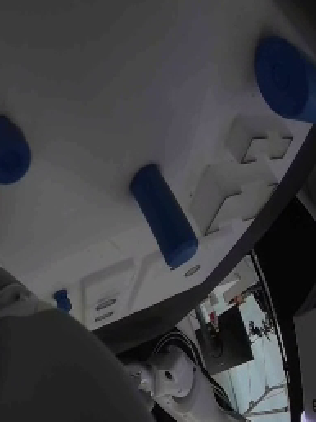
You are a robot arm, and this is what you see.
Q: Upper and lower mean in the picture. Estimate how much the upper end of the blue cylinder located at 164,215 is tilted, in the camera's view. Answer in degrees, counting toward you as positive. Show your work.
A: Ends: upper 137,171; lower 188,261
Axis, lower to upper (right, down, forward): x=-0.54, y=-0.74, z=0.41
Result: -23
